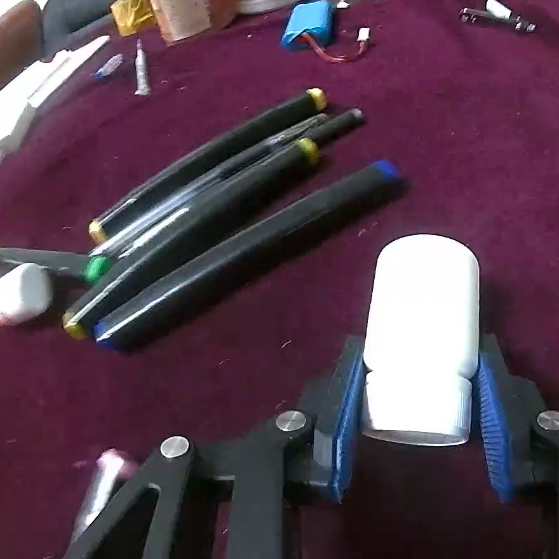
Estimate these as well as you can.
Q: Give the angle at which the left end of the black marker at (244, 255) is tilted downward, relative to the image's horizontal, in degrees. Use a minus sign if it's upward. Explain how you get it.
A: Ends: left (99, 345); right (398, 172)
Result: 30
